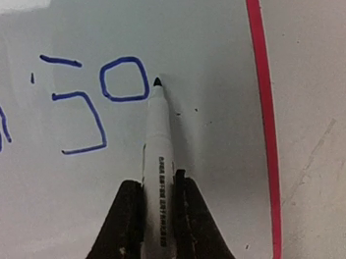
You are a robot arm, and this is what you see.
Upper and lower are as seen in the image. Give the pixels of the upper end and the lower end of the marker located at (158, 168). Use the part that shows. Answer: (157, 77) and (159, 258)
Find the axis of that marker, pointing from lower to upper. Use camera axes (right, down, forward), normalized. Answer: (-0.05, -0.61, 0.79)
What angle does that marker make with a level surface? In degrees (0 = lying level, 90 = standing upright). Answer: 21°
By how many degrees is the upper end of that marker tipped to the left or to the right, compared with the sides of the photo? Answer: 1° left
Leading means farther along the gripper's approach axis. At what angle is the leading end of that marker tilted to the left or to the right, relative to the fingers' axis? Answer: 0°
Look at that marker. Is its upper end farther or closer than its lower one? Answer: farther
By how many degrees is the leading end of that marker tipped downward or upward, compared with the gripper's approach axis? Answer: 7° down
